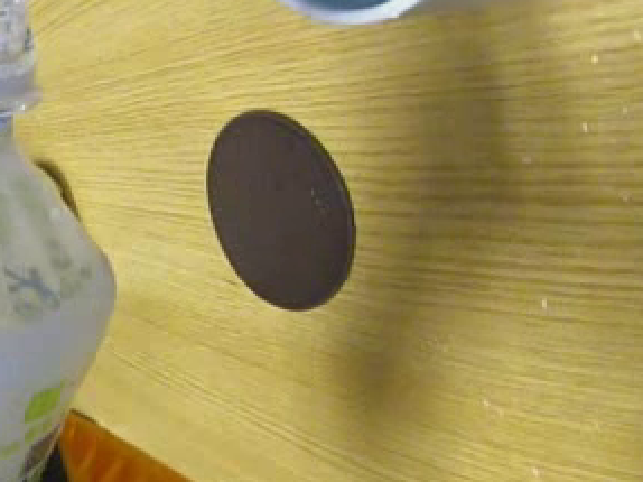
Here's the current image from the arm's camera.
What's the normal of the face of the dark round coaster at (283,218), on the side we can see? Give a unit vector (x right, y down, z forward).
x=-0.64, y=0.32, z=-0.70
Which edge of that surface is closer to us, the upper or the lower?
Upper
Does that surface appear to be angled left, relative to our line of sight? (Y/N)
Y
